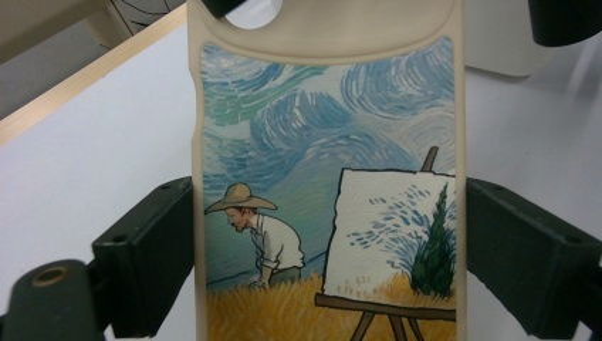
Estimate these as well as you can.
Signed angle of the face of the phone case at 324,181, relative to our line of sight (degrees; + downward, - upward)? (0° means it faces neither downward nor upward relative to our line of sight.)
-2
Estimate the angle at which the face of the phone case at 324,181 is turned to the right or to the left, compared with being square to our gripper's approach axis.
to the left by 2°
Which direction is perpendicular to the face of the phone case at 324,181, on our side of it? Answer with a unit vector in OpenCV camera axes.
[-0.03, -0.06, -1.00]
